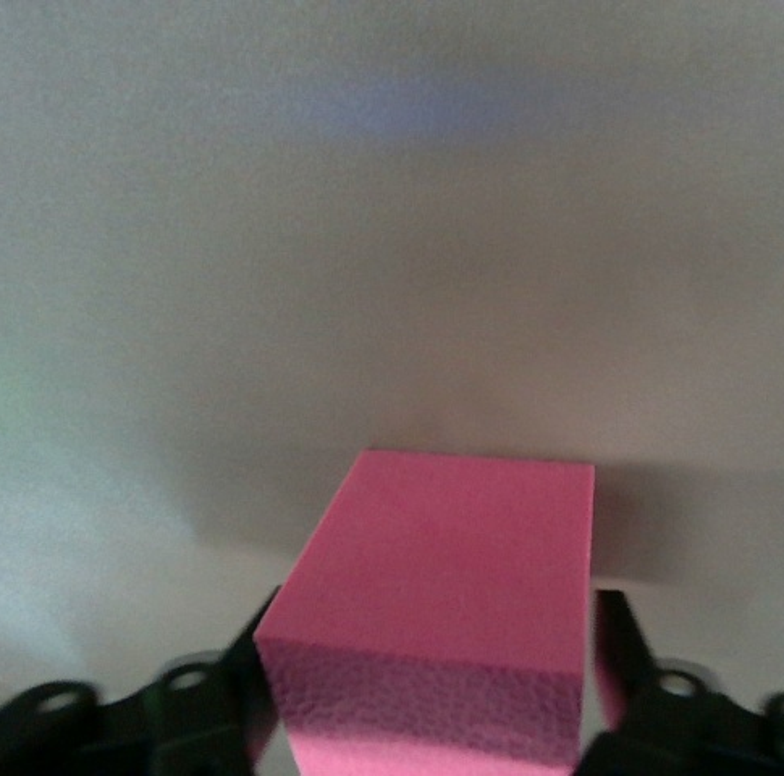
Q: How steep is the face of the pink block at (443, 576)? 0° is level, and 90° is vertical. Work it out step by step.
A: Normal (right, down, forward): x=-0.11, y=-0.87, z=-0.48
Up: x=-0.28, y=0.60, z=-0.75
Result: 82 degrees
